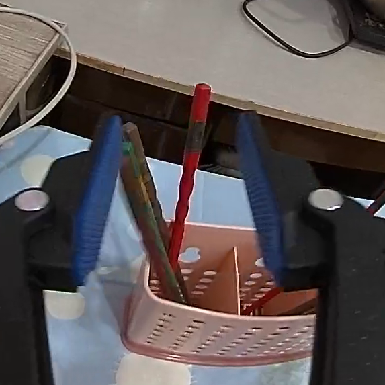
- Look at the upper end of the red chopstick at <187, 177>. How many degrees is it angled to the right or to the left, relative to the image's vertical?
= 11° to the right
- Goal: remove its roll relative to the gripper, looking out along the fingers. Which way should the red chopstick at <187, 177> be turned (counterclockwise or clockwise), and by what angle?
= turn it 8° counterclockwise
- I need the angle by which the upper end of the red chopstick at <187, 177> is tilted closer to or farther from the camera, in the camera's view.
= 32° closer to the camera
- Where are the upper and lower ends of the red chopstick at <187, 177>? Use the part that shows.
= <204, 83> and <169, 269>
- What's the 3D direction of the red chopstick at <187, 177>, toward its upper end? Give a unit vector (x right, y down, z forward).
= (0.16, -0.83, -0.54)
